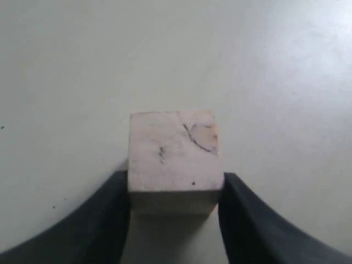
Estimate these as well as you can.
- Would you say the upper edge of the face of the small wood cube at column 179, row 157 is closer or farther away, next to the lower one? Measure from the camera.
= farther away
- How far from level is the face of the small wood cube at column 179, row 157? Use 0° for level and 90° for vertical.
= 8°
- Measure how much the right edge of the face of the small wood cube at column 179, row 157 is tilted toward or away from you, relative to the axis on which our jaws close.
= 2° away from me
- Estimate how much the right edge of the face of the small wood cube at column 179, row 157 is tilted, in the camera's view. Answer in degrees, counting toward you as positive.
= -3
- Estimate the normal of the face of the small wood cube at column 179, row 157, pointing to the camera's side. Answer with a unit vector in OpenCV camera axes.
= (0.04, -0.40, -0.91)
